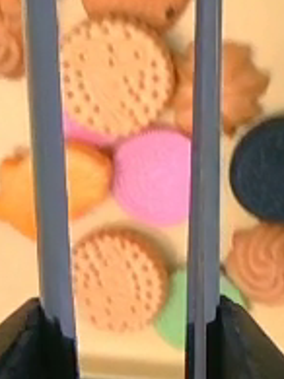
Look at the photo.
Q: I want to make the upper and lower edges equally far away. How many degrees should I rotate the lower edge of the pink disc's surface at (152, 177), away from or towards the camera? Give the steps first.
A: Normal (right, down, forward): (-0.08, 0.34, -0.94)
Result: turn it 19° towards the camera
